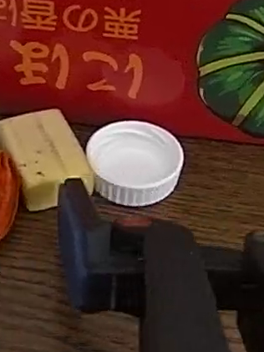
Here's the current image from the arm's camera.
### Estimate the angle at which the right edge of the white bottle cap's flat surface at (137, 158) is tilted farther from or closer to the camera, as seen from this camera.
Farther from the camera by 6°.

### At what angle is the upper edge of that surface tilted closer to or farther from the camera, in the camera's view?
Farther from the camera by 45°.

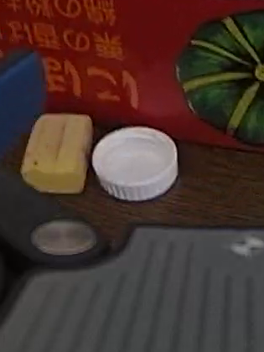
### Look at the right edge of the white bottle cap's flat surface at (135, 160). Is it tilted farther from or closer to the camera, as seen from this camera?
Closer to the camera.

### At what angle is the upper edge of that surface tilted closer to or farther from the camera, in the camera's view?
Farther from the camera by 40°.

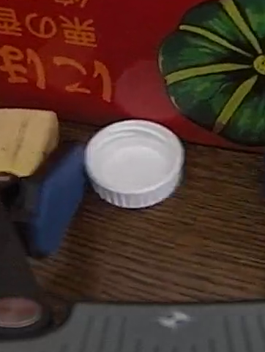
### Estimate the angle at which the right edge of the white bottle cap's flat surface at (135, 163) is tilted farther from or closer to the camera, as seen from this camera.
Closer to the camera by 2°.

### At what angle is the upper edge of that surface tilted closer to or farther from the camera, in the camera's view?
Farther from the camera by 35°.

